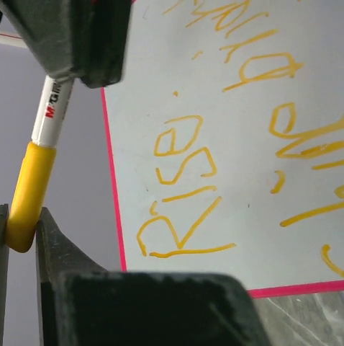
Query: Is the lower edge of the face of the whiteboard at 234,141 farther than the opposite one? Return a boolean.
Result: False
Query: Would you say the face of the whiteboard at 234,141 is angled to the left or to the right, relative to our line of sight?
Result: Left
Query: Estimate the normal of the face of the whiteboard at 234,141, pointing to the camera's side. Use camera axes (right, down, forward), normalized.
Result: [-0.42, -0.36, -0.83]
